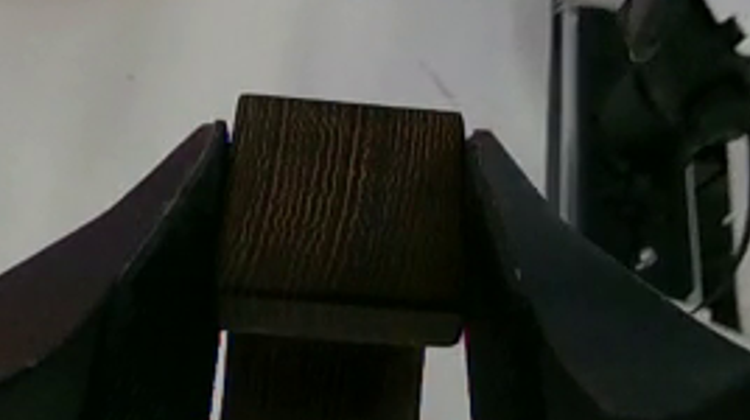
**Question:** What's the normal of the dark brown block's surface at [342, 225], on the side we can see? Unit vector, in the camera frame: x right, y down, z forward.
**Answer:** [0.07, -0.54, -0.84]

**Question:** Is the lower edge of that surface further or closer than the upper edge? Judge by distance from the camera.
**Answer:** Closer.

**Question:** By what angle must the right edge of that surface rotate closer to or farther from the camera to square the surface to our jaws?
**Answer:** Turn it closer to the camera by 4°.

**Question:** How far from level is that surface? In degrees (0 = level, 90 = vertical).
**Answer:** 14°.

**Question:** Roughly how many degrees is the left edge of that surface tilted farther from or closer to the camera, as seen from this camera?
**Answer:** Closer by 3°.

